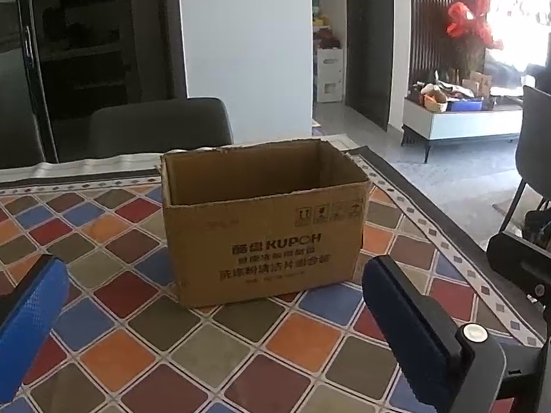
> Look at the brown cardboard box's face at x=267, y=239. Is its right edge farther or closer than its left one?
Farther
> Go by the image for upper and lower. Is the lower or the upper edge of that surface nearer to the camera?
Upper
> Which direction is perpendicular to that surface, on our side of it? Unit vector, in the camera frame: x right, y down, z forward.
(0.27, 0.52, -0.81)
